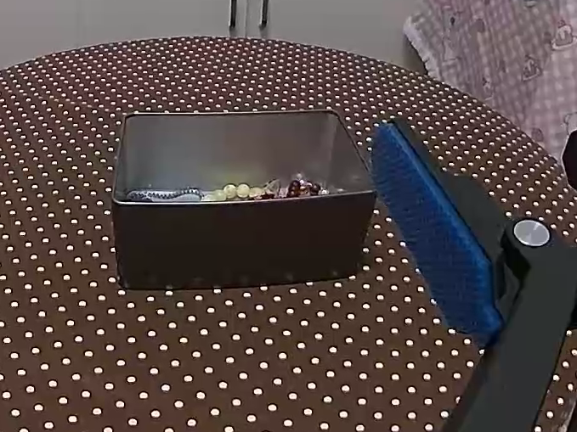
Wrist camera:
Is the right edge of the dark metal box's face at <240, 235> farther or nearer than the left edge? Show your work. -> Normal (right, down, forward): (0.22, 0.65, -0.73)
Result: farther
